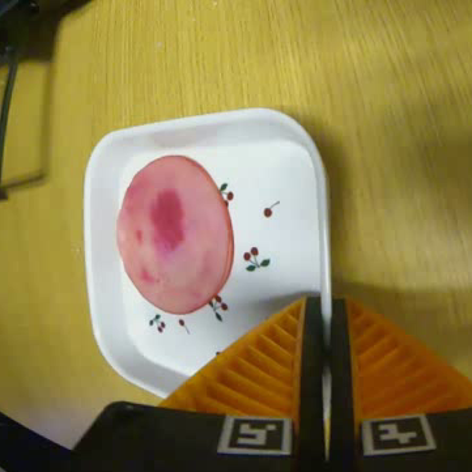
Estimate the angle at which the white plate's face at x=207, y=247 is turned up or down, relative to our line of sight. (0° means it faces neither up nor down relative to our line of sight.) 8 deg down
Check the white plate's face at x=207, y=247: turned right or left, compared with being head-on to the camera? left
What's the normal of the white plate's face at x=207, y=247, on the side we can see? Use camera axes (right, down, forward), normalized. (-0.55, 0.08, -0.83)
